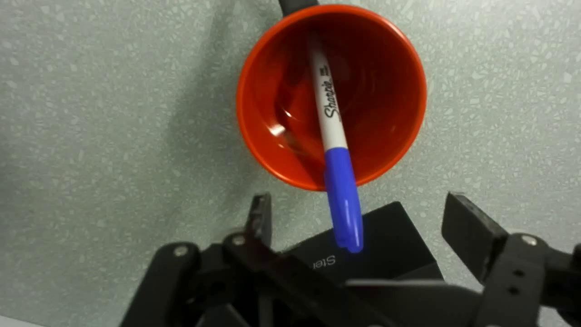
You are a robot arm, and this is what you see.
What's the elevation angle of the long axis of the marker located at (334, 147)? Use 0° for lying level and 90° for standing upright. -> 50 degrees.
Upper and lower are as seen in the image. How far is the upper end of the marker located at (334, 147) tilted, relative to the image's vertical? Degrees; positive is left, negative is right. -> 9
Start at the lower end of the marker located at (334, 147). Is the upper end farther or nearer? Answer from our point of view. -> Farther.
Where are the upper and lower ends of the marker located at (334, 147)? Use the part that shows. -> (316, 39) and (351, 253)
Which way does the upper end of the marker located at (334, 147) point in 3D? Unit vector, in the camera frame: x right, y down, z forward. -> x=-0.08, y=-0.89, z=0.45
